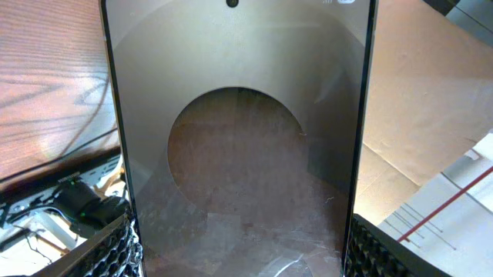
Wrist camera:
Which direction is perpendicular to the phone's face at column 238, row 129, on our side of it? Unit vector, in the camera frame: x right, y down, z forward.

x=-0.05, y=0.28, z=-0.96

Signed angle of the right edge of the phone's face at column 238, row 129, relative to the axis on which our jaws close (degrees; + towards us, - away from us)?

2

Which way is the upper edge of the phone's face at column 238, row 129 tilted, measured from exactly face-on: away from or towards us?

towards

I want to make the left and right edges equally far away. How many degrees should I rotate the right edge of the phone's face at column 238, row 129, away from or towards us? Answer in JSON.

{"turn": "away", "degrees": 5}

